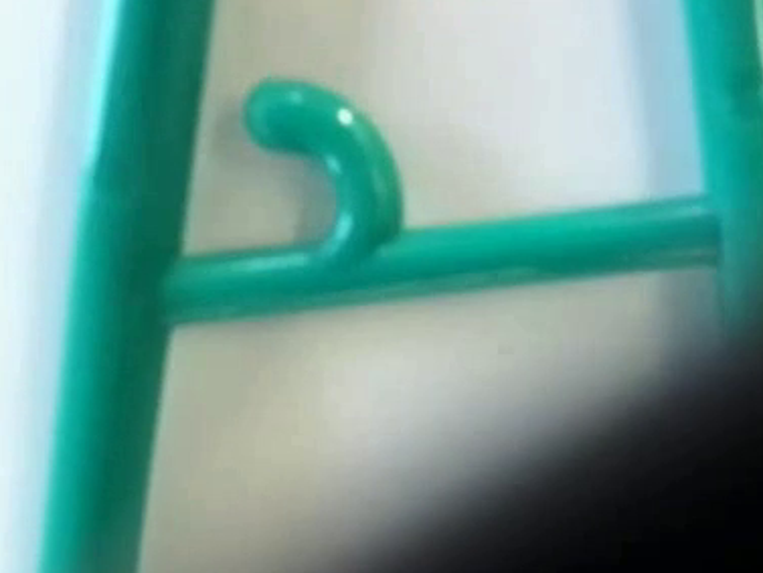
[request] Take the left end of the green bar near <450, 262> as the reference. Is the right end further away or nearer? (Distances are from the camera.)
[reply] Nearer.
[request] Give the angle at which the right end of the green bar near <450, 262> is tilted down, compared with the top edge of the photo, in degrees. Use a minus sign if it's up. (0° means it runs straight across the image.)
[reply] -8
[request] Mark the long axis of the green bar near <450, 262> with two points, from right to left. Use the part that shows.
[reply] <716, 225> and <163, 301>
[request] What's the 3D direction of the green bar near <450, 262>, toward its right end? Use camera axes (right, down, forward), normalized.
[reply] x=0.95, y=-0.17, z=-0.25
